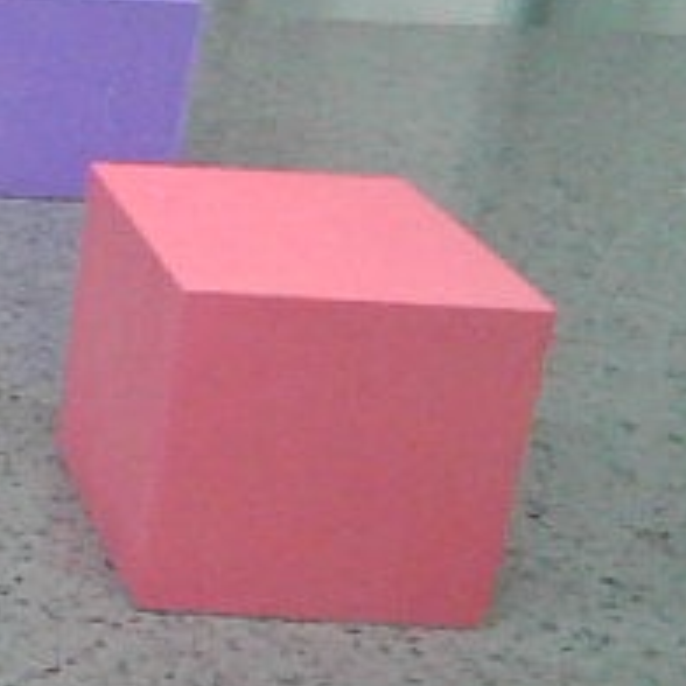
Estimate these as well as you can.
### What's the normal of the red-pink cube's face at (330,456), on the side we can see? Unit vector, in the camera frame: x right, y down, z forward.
x=0.31, y=0.43, z=-0.85

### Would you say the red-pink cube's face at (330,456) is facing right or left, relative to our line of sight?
right

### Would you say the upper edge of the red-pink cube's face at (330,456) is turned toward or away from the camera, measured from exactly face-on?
toward

